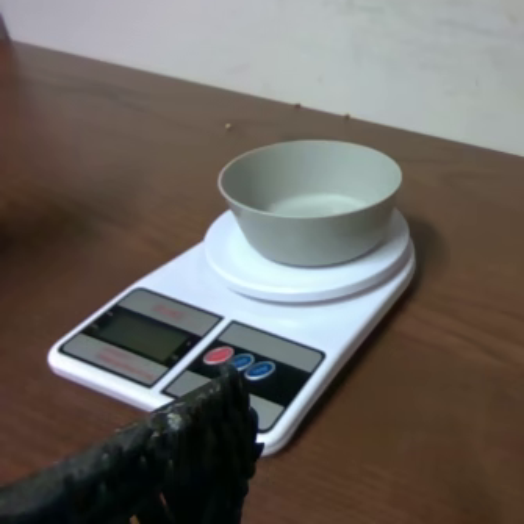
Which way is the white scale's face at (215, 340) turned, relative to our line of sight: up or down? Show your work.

Normal (right, down, forward): (-0.20, -0.76, -0.61)
Result: Up.

